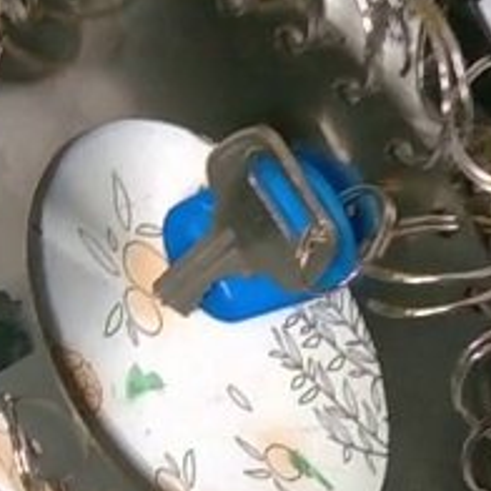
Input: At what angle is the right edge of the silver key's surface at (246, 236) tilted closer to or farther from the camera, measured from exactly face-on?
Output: closer by 48°
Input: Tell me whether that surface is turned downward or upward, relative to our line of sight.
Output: down
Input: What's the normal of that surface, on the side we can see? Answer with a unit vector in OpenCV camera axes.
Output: [-0.71, 0.32, -0.63]
